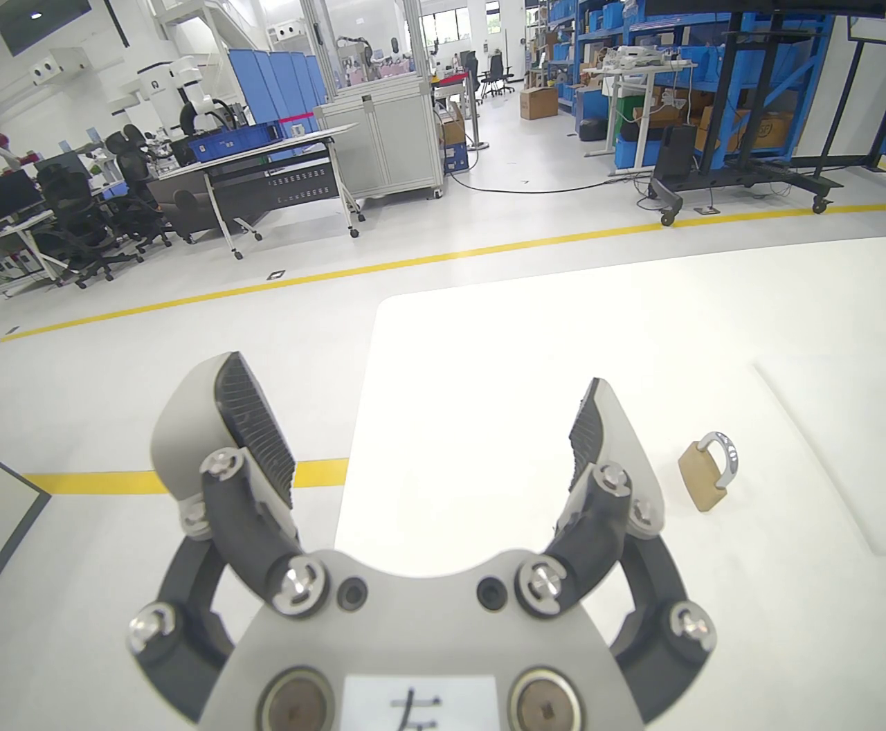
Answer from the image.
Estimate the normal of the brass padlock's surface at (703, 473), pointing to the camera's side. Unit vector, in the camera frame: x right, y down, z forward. x=-1.00, y=0.05, z=-0.05
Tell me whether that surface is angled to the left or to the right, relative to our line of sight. to the left
